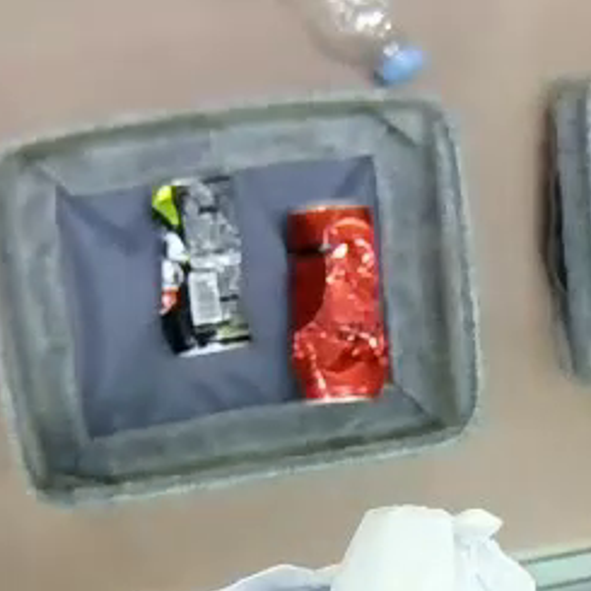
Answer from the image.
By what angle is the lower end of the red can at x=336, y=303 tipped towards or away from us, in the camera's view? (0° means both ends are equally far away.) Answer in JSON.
{"direction": "away", "degrees": 1}
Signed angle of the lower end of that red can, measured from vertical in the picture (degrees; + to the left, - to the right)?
-6
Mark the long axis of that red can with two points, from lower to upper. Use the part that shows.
x=346, y=402 and x=326, y=204
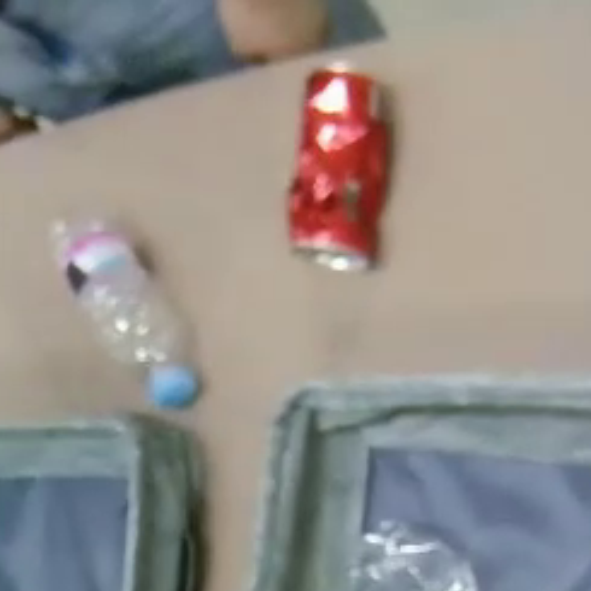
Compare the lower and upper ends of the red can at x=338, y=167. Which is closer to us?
lower
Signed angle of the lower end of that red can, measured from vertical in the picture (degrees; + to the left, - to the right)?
7
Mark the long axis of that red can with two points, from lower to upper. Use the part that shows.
x=324, y=266 and x=348, y=67
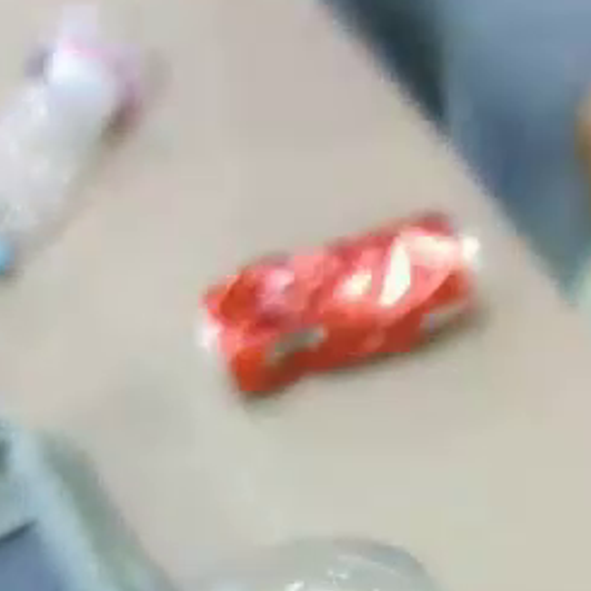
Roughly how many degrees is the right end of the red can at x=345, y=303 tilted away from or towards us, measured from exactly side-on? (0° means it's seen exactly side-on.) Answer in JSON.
{"direction": "away", "degrees": 4}
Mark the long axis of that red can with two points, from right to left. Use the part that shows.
x=479, y=259 and x=212, y=351
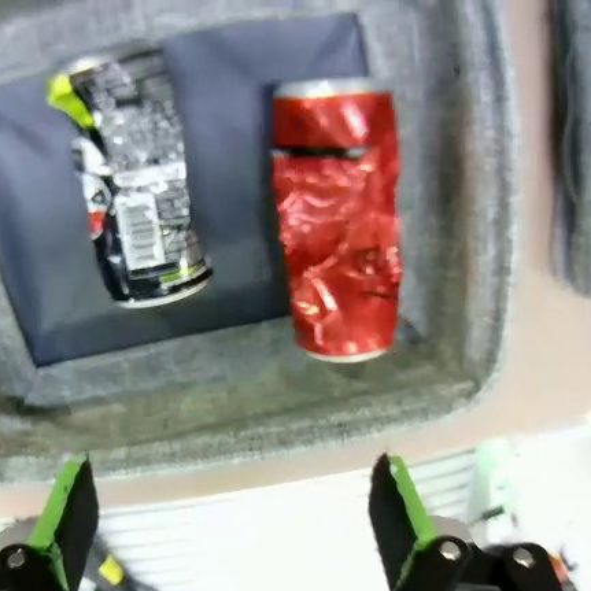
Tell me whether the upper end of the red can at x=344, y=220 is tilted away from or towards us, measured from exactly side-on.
towards
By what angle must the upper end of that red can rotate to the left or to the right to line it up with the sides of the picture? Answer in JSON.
{"turn": "right", "degrees": 4}
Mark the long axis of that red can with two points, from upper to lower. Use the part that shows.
x=330, y=79 and x=349, y=361
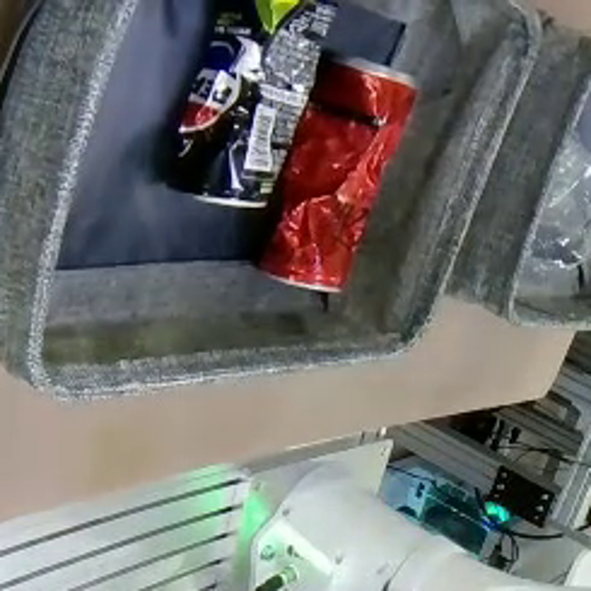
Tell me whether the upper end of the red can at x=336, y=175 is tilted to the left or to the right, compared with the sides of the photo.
right
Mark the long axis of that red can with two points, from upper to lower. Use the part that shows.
x=375, y=64 and x=302, y=287
